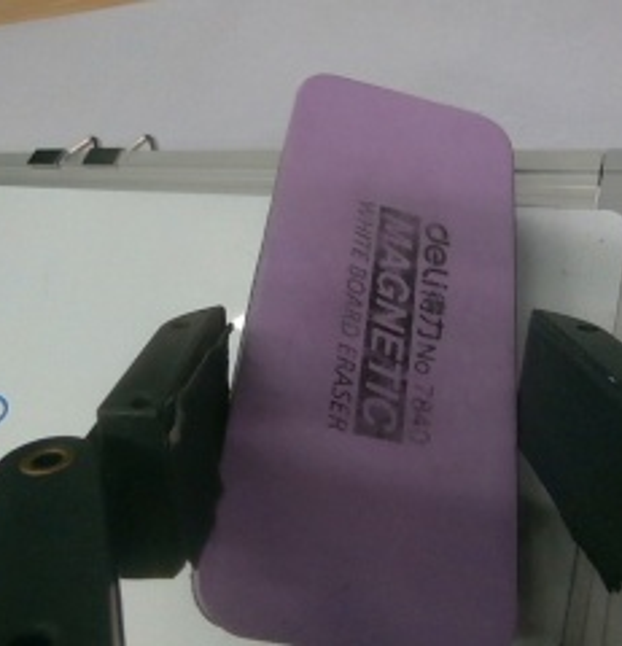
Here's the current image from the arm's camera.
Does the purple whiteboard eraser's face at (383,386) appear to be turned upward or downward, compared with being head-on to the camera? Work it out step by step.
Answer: Normal (right, down, forward): [0.09, -0.39, -0.92]
Result: up
